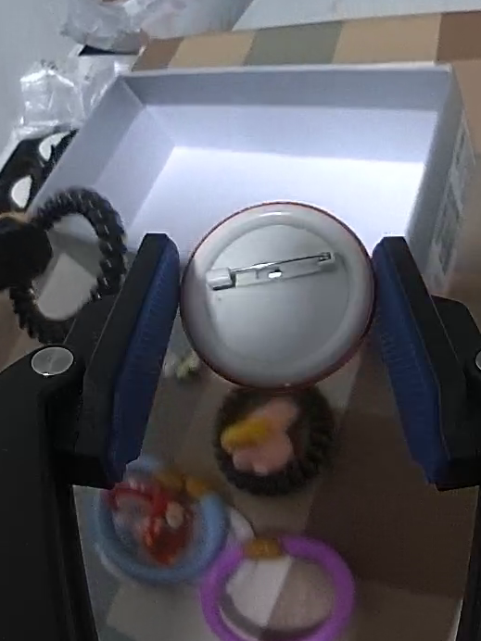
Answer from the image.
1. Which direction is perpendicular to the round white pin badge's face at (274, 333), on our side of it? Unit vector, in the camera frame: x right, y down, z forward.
x=-0.19, y=-0.10, z=-0.98
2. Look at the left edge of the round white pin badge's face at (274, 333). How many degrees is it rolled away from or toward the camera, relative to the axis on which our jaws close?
away by 8°
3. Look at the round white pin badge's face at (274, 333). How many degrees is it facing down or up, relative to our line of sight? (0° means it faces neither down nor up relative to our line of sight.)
up by 5°
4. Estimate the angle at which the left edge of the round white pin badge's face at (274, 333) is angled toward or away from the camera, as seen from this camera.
away by 8°
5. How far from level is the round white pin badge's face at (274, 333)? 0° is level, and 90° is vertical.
24°
